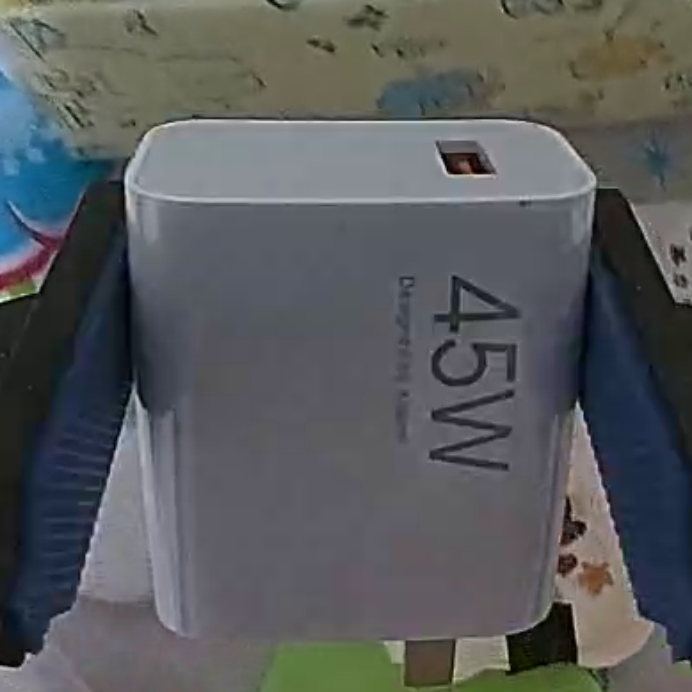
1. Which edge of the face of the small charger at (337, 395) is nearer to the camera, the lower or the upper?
The upper edge
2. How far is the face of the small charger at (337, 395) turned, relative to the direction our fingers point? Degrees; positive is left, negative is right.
1
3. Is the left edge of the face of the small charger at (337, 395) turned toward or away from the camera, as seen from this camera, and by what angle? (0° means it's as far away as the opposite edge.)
Away from the camera by 1 deg
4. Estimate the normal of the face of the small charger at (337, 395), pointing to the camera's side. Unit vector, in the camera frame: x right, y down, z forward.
x=0.00, y=0.29, z=-0.96
